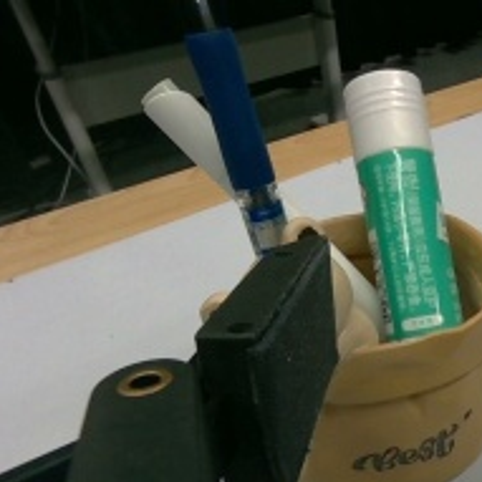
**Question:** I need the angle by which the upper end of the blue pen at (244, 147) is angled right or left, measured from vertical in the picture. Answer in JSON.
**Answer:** {"direction": "left", "degrees": 17}

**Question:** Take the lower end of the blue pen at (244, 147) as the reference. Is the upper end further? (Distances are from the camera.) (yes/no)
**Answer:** no

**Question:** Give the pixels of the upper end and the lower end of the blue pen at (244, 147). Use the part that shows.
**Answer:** (209, 31) and (274, 250)

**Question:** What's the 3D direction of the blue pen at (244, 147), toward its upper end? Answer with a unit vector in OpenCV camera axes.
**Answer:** [-0.27, -0.91, -0.33]

